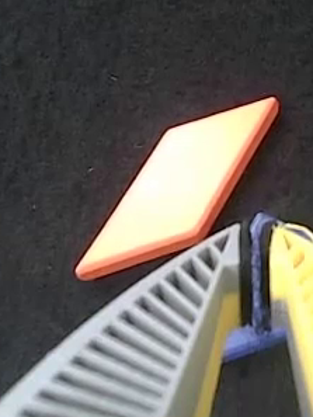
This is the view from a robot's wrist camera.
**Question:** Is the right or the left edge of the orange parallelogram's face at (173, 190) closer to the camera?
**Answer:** the right edge

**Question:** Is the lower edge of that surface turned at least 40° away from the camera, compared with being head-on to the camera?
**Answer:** no

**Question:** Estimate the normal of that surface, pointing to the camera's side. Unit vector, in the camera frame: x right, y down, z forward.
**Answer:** [-0.33, -0.37, -0.87]

